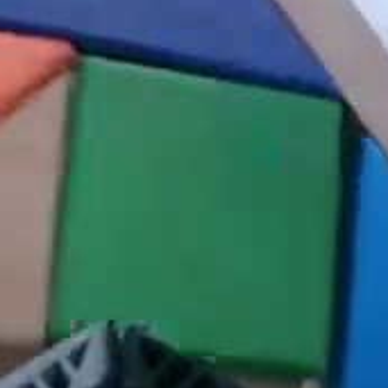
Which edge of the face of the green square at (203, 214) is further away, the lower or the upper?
The upper edge
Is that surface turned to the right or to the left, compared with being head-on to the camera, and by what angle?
12 degrees to the right
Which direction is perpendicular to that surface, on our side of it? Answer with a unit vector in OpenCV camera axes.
x=0.20, y=-0.19, z=-0.96
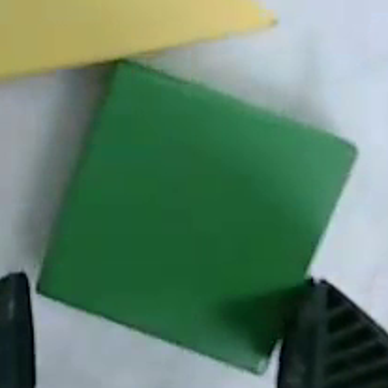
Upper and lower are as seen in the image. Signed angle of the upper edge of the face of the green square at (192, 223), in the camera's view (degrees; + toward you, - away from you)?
15
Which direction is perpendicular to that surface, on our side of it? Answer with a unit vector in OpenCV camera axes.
x=0.04, y=0.23, z=-0.97
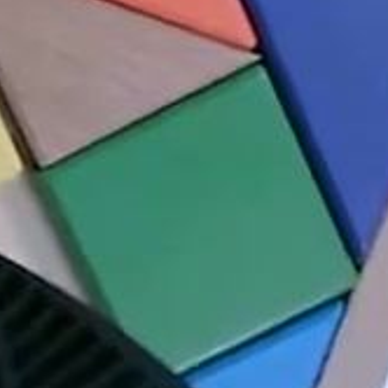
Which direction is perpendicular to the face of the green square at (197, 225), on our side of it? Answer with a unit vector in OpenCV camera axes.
x=0.28, y=0.09, z=-0.96
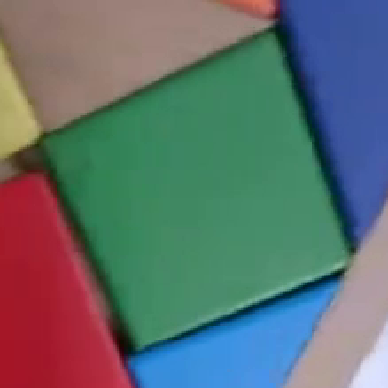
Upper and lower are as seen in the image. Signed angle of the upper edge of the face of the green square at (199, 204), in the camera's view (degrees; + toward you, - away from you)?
8
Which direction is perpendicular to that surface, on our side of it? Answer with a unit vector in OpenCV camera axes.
x=0.11, y=0.13, z=-0.99
